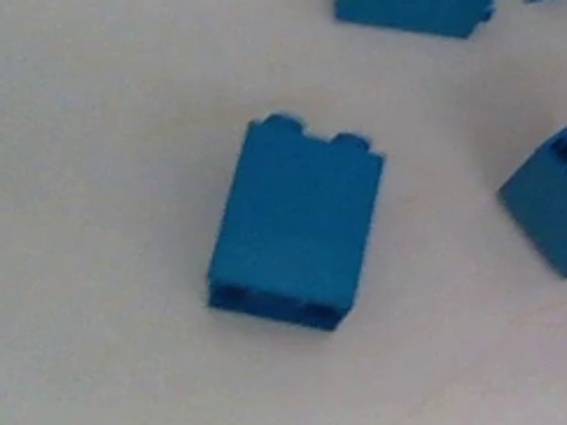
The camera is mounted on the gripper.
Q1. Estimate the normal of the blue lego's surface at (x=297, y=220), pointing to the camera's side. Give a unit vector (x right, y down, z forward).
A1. [0.09, -0.28, -0.96]

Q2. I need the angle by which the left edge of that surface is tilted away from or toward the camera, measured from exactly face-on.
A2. Toward by 6 degrees.

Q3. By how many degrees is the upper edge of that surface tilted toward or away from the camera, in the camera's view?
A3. Away by 16 degrees.

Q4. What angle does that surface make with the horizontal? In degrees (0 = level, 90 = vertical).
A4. 1 degree.

